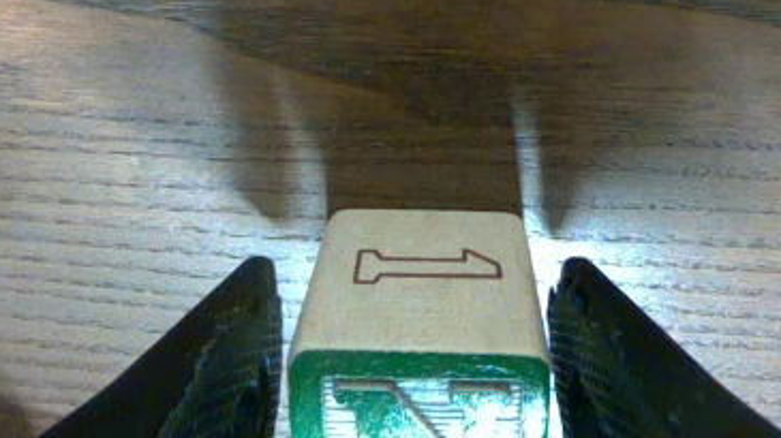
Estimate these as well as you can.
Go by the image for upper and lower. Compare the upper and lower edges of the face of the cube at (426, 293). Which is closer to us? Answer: lower
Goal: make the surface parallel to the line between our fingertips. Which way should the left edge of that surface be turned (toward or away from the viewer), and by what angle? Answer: turn it 1° toward the viewer
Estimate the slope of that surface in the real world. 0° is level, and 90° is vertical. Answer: 86°
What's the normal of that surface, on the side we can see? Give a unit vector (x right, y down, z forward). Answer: (-0.02, -0.82, -0.58)
